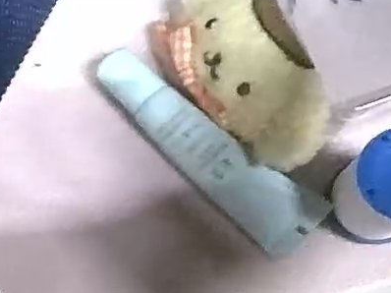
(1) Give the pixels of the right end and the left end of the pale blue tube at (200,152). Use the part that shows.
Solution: (304,239) and (103,56)
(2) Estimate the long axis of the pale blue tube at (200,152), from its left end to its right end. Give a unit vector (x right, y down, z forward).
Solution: (0.70, 0.70, -0.15)
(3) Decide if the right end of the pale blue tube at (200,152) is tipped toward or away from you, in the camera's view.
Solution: Toward me
